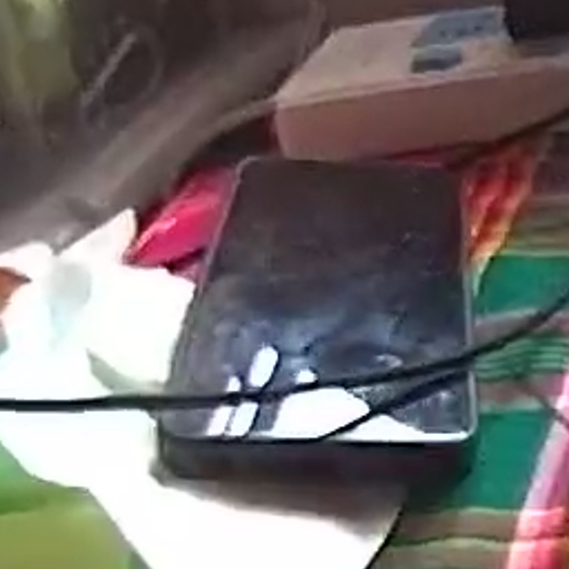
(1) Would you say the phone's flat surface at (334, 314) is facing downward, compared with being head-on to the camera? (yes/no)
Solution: No
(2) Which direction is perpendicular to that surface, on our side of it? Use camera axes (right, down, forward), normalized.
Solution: x=0.04, y=-0.89, z=-0.45
